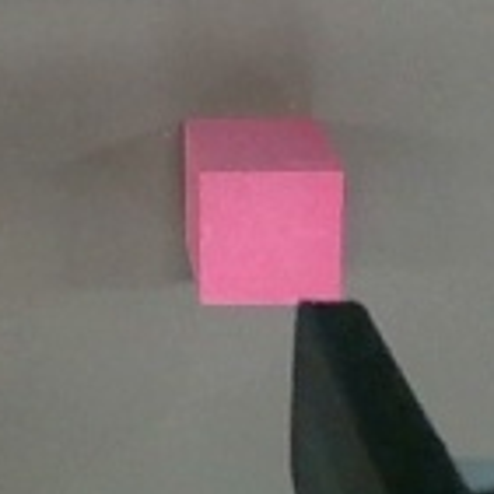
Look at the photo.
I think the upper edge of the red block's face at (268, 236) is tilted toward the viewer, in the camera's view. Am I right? yes
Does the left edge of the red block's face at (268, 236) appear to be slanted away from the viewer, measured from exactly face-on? no
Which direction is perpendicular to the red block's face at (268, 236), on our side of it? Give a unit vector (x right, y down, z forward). x=0.14, y=0.44, z=-0.89
